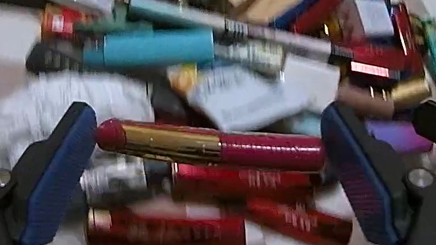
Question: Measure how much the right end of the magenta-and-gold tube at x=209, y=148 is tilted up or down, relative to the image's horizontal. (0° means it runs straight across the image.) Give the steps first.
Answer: Ends: right x=323, y=154; left x=96, y=133
Result: down by 5°

